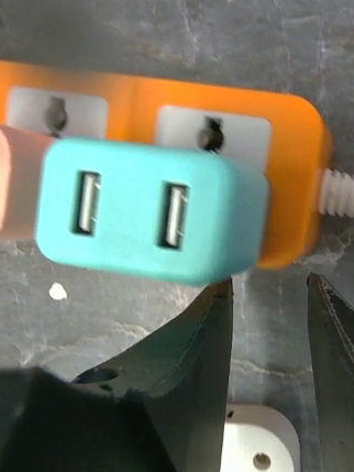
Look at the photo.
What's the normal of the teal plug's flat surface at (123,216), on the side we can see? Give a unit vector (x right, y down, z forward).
(-0.33, 0.00, -0.95)
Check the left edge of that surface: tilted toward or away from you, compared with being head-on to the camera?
away
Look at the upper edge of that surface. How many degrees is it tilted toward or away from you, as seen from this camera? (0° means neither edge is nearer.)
3 degrees away
